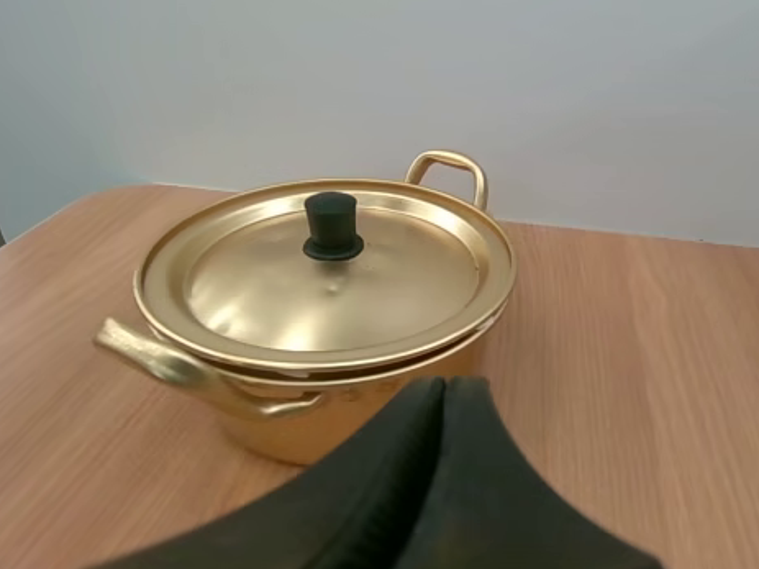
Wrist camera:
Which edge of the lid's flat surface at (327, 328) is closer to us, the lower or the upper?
Lower
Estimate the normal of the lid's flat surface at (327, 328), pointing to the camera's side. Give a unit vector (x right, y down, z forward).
[-0.02, -0.84, -0.54]
